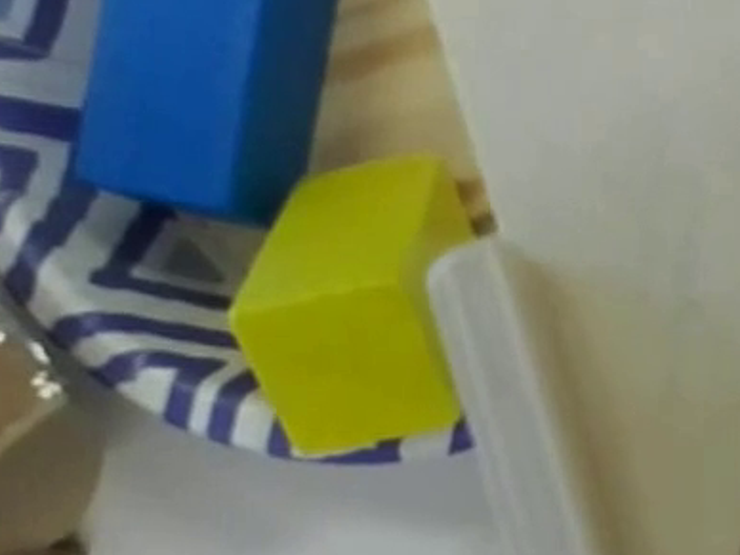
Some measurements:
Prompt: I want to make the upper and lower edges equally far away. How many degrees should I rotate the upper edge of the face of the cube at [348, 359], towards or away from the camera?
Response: turn it 23° away from the camera

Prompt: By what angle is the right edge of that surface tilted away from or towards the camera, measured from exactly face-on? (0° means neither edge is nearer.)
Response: 14° towards the camera

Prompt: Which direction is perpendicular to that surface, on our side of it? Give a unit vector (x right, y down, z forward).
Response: x=-0.21, y=0.34, z=-0.92

